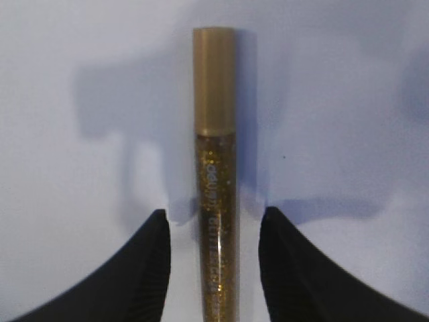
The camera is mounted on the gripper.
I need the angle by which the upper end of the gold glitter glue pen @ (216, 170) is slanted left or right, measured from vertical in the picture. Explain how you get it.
Ends: upper (211, 27); lower (221, 321)
Result: 2° left

